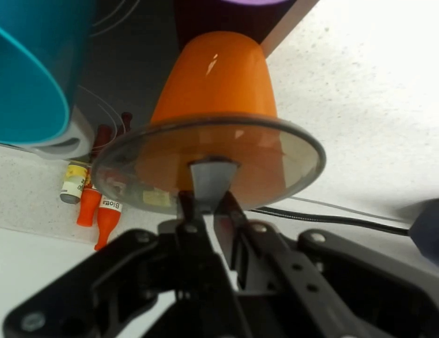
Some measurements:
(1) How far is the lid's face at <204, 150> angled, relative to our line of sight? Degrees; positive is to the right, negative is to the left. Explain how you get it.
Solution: Normal (right, down, forward): [0.06, 0.91, -0.41]
Result: 6
